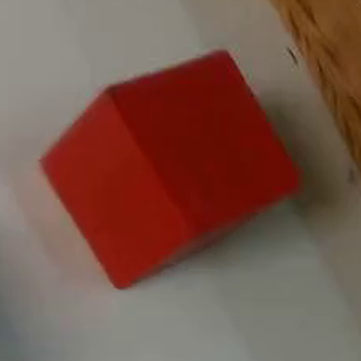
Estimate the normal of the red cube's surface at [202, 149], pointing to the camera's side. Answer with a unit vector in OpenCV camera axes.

(0.45, -0.42, -0.79)

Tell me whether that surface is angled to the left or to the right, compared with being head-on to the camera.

to the right

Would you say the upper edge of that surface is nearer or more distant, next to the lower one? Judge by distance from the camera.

more distant

